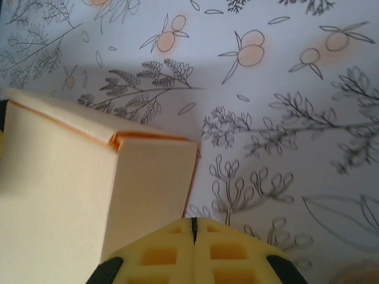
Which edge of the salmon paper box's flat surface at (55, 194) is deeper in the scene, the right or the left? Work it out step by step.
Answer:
Normal (right, down, forward): x=-0.57, y=-0.01, z=-0.82
Result: left
